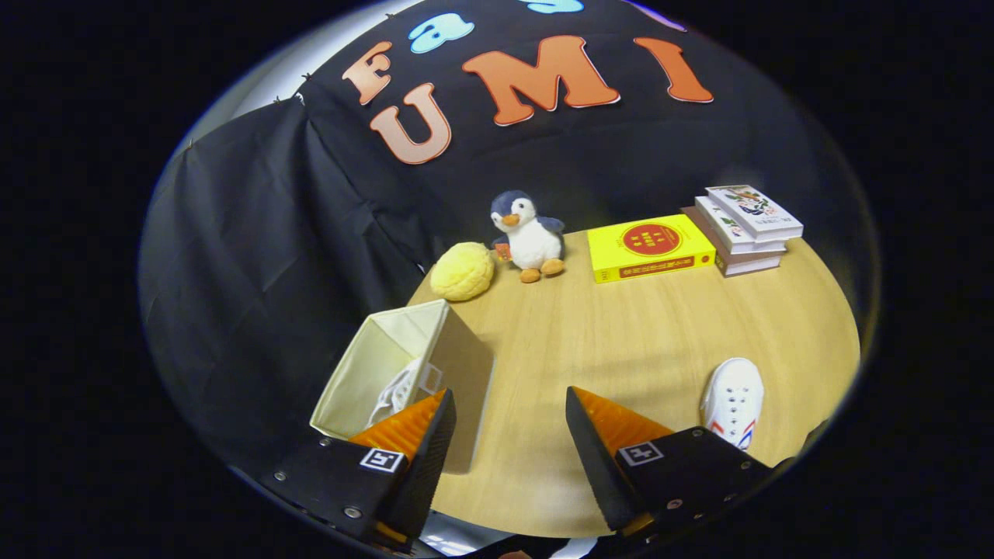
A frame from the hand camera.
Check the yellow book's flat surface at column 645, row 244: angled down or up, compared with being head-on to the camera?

up

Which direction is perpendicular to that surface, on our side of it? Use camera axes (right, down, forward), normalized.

[-0.39, -0.74, -0.55]

